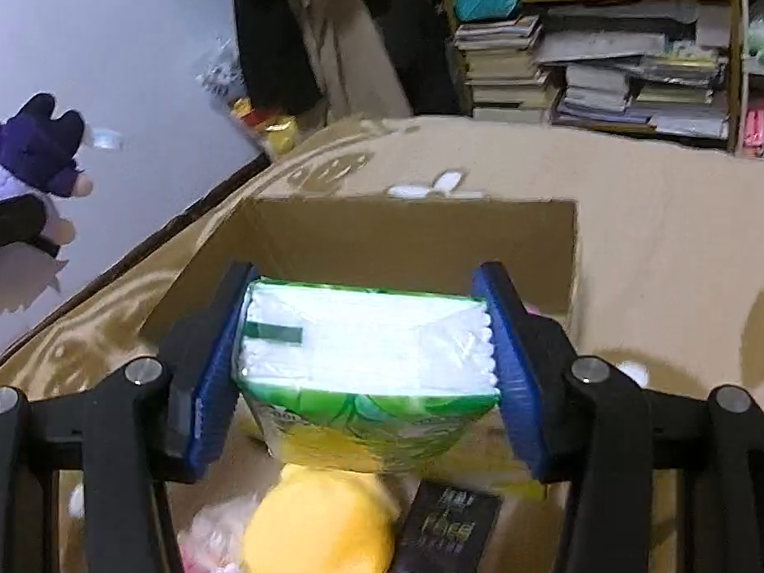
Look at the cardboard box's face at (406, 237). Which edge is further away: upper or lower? Lower
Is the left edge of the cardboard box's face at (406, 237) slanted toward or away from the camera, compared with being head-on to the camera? Away
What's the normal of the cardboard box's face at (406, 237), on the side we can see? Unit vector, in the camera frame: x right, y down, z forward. x=-0.34, y=0.75, z=-0.57
